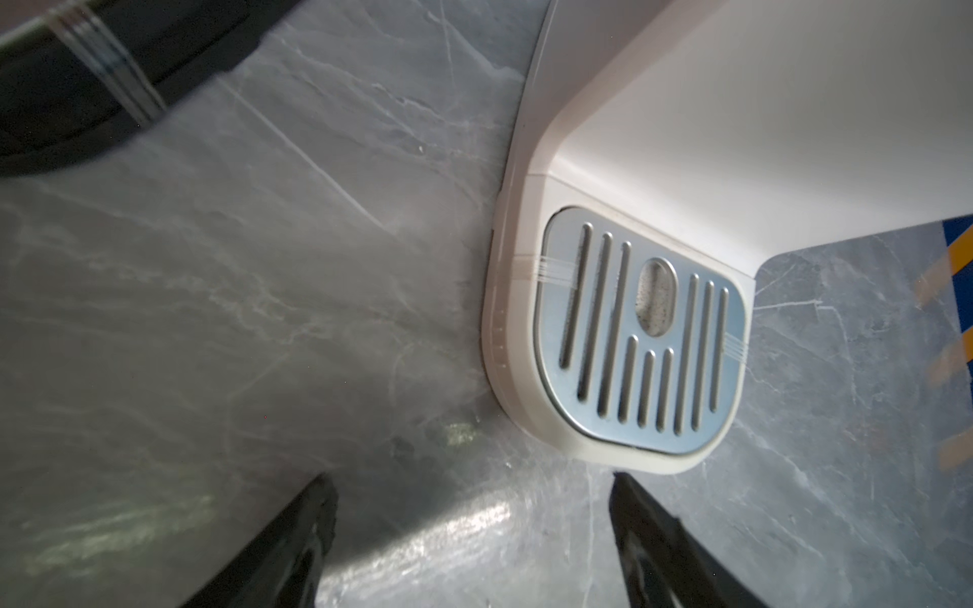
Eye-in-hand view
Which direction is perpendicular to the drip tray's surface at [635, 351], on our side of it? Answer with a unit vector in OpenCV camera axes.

(0.42, -0.05, -0.91)

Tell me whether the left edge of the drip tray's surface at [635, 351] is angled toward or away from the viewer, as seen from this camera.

toward the viewer

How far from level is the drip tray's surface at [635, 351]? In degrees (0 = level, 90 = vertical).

2 degrees

